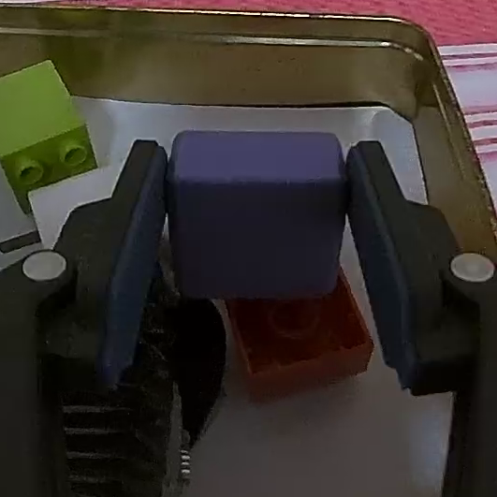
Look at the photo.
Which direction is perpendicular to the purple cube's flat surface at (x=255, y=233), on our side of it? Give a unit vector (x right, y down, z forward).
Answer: x=0.02, y=0.66, z=-0.75
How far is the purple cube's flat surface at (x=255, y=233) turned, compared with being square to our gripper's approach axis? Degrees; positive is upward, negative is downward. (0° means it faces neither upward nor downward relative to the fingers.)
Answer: -2
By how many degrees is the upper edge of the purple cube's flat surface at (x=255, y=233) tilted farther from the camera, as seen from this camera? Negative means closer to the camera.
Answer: -40
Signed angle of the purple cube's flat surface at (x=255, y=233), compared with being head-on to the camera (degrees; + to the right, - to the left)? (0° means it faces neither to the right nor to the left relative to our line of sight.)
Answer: 2
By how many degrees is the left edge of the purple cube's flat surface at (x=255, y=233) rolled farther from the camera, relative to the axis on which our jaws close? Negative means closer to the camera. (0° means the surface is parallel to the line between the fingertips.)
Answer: -1
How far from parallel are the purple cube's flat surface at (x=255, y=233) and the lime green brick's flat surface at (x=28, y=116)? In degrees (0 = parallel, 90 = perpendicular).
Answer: 70 deg.
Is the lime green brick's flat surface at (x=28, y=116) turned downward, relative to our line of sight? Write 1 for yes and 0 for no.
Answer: 0
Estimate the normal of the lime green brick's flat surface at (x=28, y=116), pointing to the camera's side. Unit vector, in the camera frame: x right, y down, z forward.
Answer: x=0.00, y=-0.49, z=-0.87
